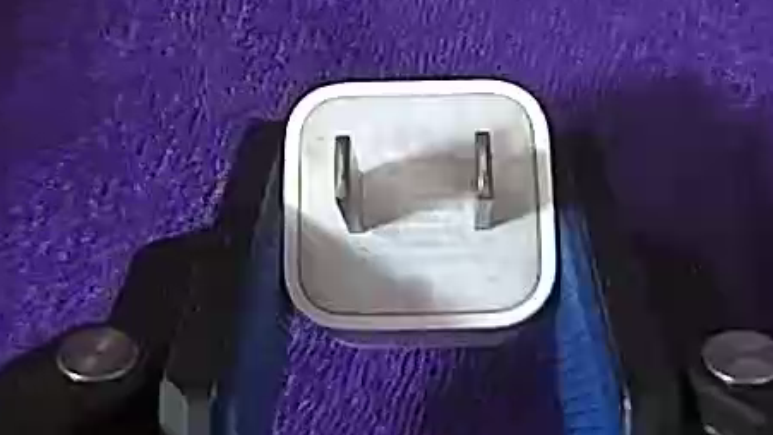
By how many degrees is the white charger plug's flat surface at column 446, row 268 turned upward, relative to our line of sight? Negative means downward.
3
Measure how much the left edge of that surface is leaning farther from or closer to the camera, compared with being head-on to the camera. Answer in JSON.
{"direction": "closer", "degrees": 3}
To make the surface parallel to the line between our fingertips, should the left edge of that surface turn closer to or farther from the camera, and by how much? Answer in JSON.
{"turn": "farther", "degrees": 2}
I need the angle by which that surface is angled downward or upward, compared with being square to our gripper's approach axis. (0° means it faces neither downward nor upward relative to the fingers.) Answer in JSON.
{"direction": "up", "degrees": 39}
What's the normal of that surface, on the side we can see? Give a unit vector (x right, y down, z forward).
x=0.00, y=-0.11, z=-0.99
